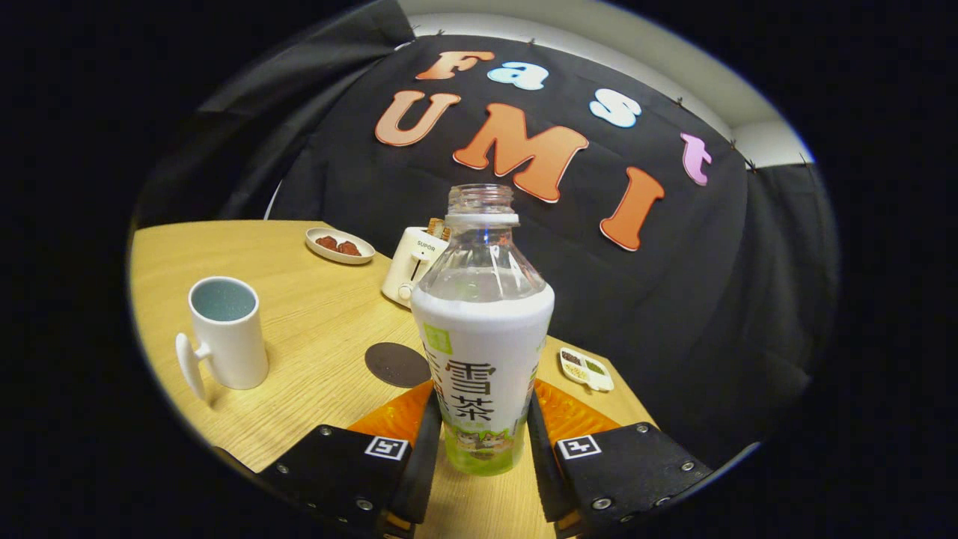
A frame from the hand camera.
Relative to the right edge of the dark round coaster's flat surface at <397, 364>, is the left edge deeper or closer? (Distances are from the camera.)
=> Closer.
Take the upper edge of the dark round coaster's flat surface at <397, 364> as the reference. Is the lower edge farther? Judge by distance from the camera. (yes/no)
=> No.
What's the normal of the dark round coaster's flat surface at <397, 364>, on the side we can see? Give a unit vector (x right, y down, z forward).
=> (0.38, -0.85, -0.36)
